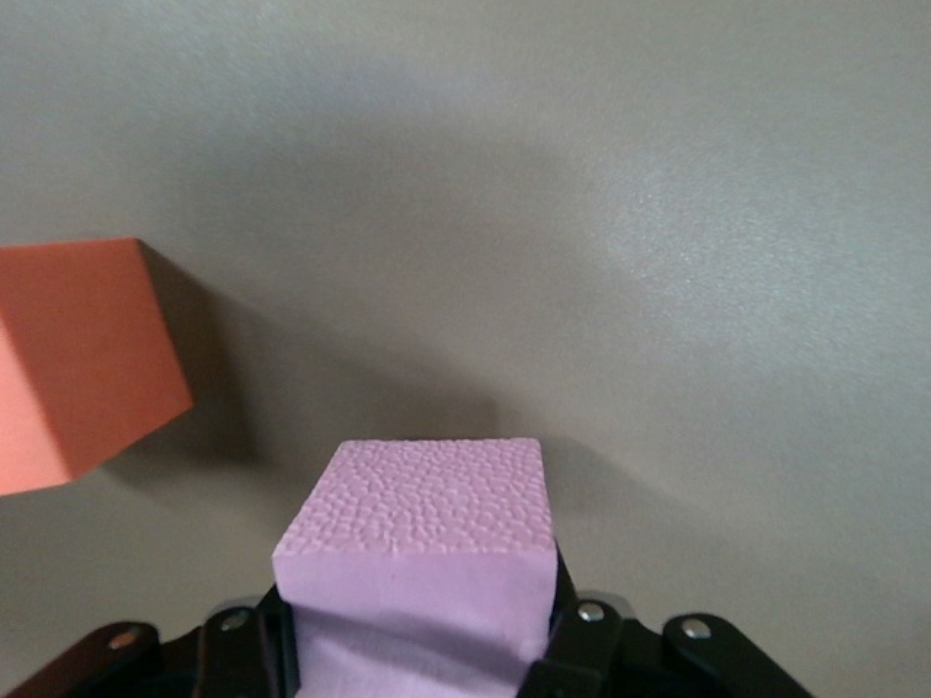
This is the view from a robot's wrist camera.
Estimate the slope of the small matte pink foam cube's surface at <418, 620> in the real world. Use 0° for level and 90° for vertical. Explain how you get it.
Normal (right, down, forward): x=-0.05, y=0.23, z=-0.97
Up: x=-0.10, y=0.24, z=-0.96
Result: 3°

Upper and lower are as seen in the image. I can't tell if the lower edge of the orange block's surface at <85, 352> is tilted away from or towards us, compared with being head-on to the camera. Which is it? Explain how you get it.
Normal (right, down, forward): x=0.97, y=-0.19, z=-0.15
Result: towards us

